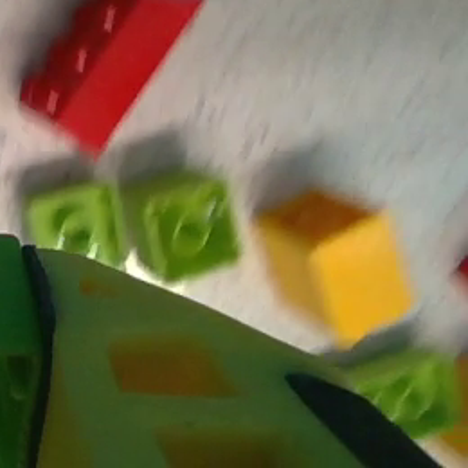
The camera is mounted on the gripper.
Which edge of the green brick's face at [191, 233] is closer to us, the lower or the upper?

the upper edge

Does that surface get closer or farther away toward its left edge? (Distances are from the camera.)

closer

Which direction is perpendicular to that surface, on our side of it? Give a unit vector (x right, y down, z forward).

[0.51, 0.31, -0.80]

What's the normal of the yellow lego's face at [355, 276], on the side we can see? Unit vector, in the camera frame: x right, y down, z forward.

[0.55, 0.32, -0.77]

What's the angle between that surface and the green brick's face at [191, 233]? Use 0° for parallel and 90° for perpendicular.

3°

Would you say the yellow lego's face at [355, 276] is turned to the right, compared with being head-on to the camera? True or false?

true

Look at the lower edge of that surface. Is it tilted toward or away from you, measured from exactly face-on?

away from me

